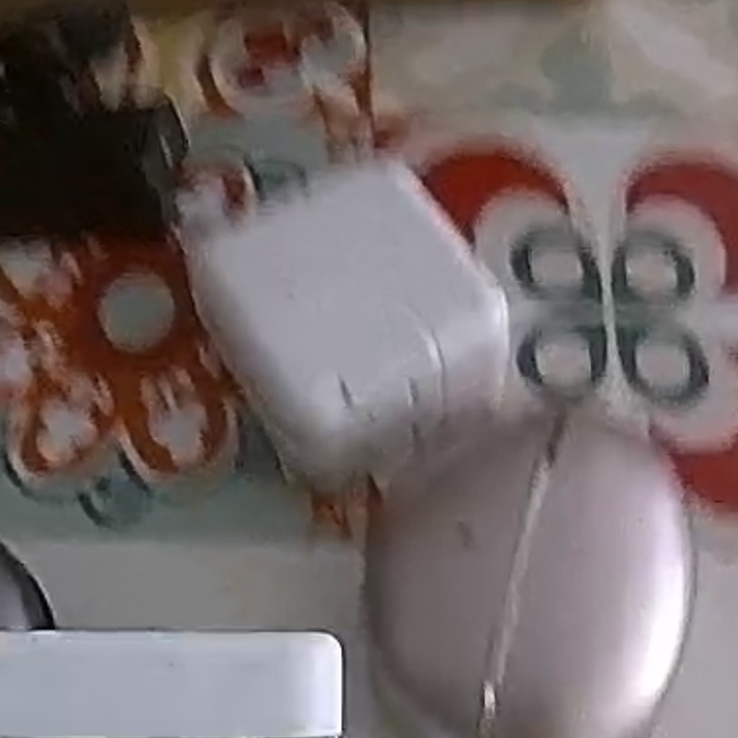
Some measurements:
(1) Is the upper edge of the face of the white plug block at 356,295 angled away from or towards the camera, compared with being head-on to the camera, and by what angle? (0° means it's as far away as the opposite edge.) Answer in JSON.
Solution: {"direction": "away", "degrees": 35}
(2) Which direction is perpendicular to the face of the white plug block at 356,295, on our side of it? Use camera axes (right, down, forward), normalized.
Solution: x=-0.01, y=-0.52, z=-0.85
